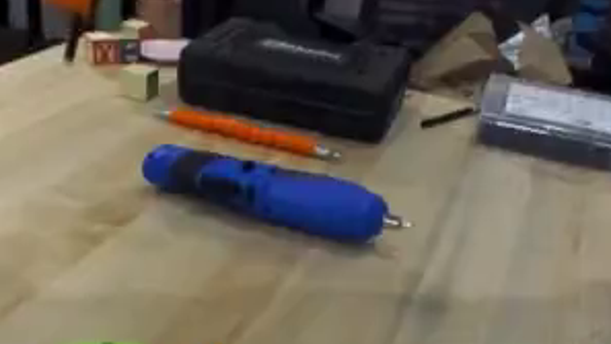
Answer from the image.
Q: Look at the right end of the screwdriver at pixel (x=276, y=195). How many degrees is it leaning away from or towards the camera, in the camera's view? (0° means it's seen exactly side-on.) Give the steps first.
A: Ends: right (x=409, y=229); left (x=143, y=161)
Axis, left to right (right, down, forward): [0.93, 0.23, -0.27]
Result: 18 degrees towards the camera.
